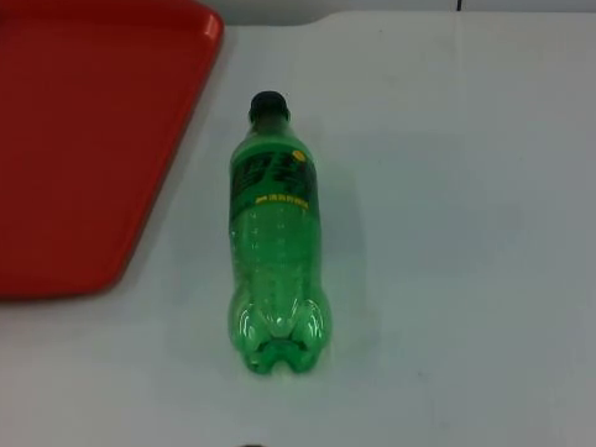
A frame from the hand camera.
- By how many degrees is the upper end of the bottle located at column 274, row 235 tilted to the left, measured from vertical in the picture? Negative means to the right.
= 2
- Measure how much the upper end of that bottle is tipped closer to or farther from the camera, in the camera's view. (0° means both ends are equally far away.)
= 39° farther
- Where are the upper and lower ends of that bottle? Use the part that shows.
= column 269, row 91 and column 278, row 373
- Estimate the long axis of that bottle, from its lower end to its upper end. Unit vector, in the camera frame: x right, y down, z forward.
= [-0.04, -0.78, 0.62]
